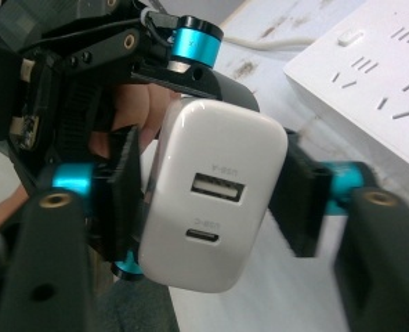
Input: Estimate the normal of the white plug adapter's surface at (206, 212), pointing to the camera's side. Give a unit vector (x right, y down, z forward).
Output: [0.11, 0.18, -0.98]
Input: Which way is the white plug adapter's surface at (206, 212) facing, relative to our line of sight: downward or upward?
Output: Down
